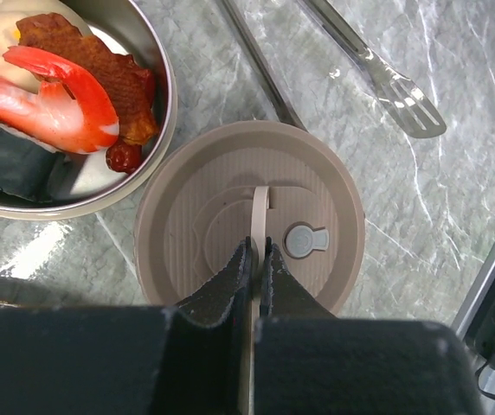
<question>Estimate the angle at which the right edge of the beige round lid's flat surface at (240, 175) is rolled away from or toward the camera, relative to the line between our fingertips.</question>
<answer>Away from the camera by 17°.</answer>
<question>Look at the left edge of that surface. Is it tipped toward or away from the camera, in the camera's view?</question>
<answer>Toward the camera.</answer>
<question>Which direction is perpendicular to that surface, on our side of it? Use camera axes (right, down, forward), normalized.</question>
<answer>(0.20, -0.04, -0.98)</answer>
